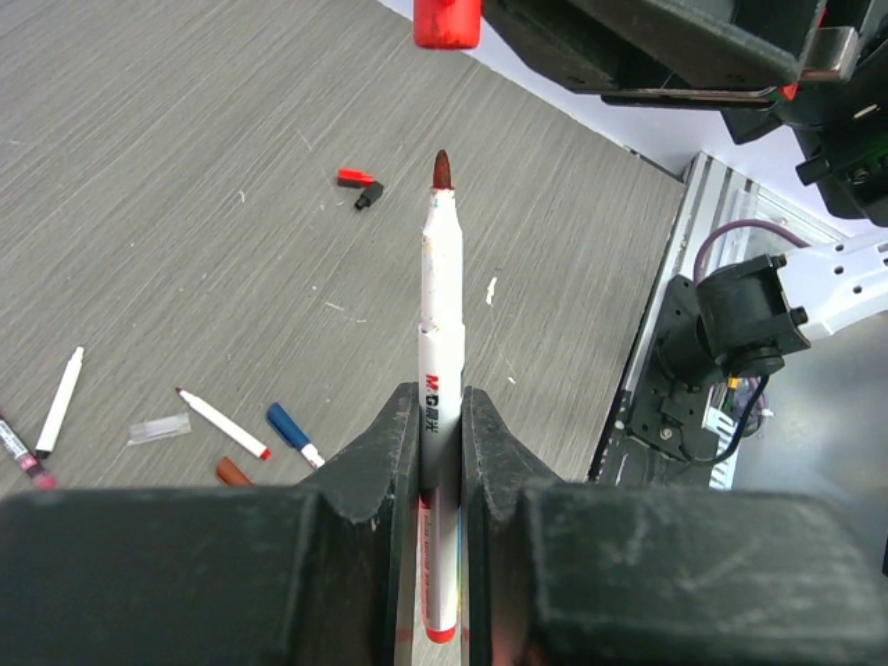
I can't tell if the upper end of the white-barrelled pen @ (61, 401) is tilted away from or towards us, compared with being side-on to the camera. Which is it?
away from us
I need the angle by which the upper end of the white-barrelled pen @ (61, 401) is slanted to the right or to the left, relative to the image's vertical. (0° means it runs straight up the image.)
to the right by 20 deg
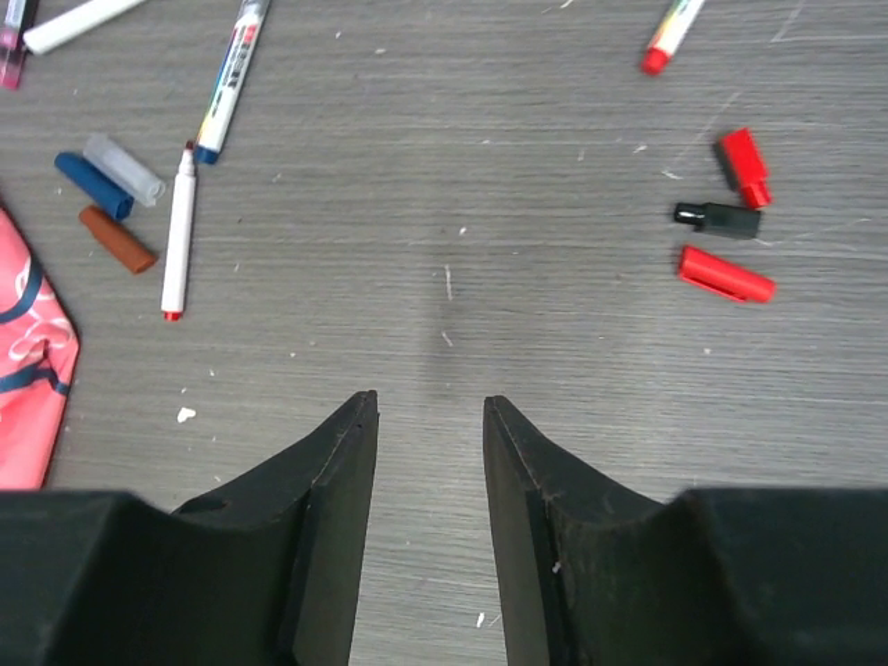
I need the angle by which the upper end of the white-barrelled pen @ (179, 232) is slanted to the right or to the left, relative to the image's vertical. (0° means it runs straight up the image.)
to the right by 6 deg
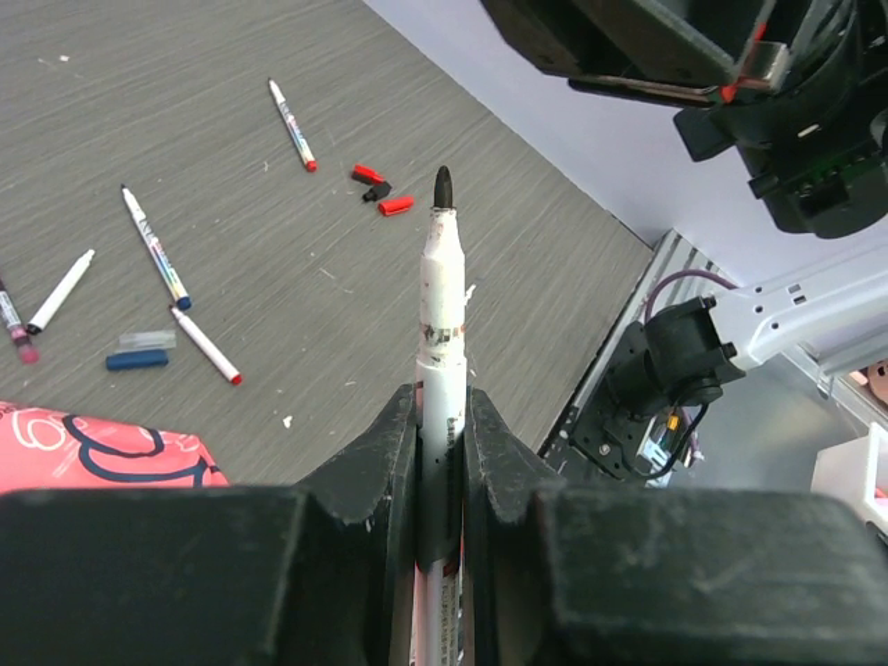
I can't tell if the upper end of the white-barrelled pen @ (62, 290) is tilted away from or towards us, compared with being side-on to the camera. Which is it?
away from us
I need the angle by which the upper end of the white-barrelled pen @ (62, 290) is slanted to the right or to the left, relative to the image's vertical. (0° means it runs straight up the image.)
to the right by 37 deg
